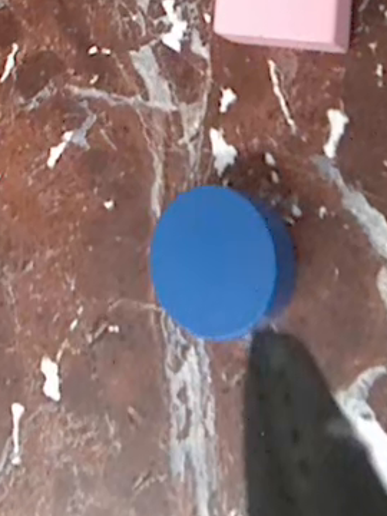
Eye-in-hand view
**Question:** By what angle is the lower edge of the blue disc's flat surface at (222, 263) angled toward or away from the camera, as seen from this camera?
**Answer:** away from the camera by 2°

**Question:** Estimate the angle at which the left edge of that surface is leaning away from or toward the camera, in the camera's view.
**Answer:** away from the camera by 19°

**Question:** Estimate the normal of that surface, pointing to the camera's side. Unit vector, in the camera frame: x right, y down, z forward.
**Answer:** x=-0.35, y=0.03, z=-0.94

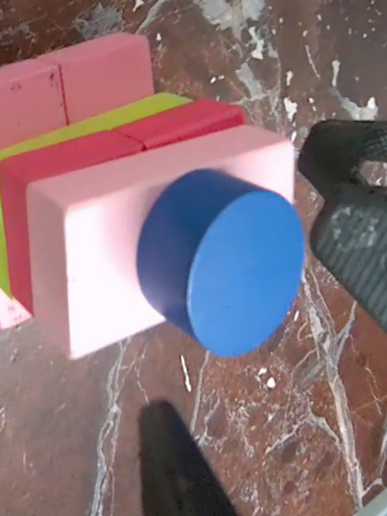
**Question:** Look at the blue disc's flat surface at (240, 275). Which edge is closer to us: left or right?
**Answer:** the left edge

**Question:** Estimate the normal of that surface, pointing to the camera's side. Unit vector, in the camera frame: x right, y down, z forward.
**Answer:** x=0.65, y=0.34, z=-0.68

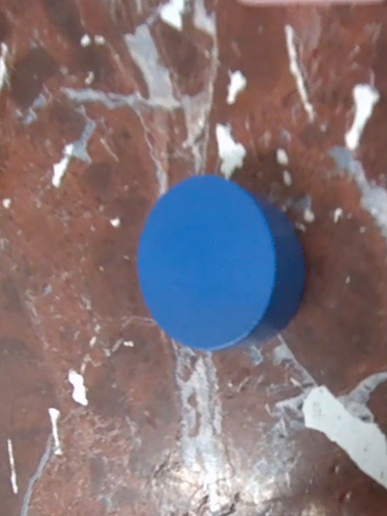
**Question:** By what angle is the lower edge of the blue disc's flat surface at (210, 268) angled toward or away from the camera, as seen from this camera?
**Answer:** toward the camera by 4°

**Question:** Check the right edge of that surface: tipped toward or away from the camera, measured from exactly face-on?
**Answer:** toward the camera

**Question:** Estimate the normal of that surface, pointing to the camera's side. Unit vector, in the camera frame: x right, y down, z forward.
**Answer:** x=-0.53, y=-0.07, z=-0.84

